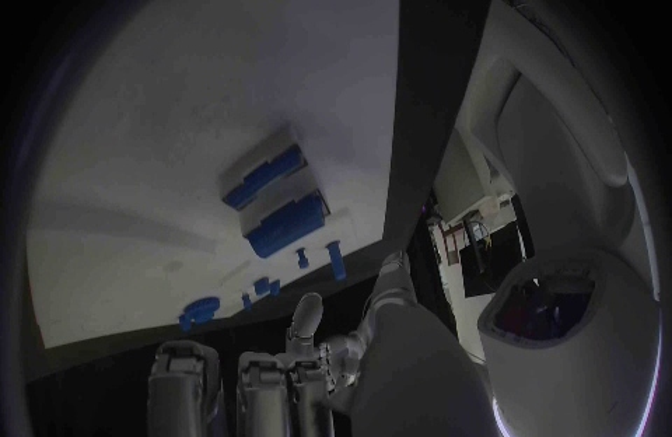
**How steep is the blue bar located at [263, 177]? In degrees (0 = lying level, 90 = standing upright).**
0°.

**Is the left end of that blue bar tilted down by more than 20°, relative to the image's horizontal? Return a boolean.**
True

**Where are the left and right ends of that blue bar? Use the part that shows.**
[227, 206] and [301, 153]

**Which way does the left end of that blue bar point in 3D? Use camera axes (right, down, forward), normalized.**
[-0.93, 0.37, 0.04]

